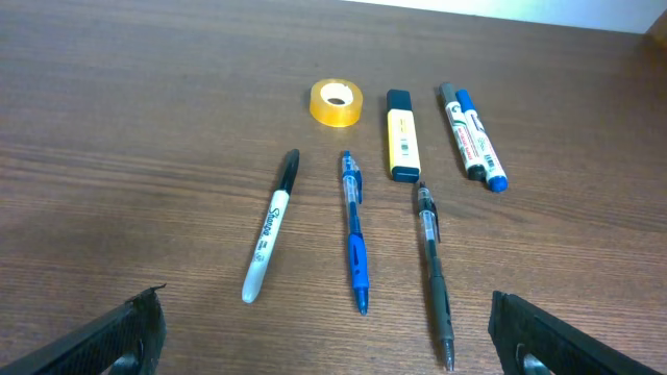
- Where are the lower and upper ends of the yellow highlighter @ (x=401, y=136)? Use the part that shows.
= (x=406, y=183) and (x=396, y=89)
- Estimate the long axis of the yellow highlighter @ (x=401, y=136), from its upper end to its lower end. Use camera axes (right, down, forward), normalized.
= [-0.05, 0.78, -0.62]
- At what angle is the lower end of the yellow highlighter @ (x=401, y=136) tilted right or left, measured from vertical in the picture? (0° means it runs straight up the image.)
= Right by 6 degrees
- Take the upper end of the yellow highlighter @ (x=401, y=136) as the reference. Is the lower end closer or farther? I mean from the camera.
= Closer
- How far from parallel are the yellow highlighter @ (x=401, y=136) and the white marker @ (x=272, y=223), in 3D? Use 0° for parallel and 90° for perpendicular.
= 7 degrees
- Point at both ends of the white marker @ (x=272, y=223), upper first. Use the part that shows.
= (x=297, y=149) and (x=245, y=302)
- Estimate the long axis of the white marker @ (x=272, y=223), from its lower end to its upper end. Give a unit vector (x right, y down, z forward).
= [0.16, -0.74, 0.65]
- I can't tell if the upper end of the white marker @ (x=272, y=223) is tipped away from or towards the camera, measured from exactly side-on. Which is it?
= Away from the camera
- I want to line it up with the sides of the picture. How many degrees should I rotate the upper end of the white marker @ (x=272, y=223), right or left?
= Turn it left by 19 degrees
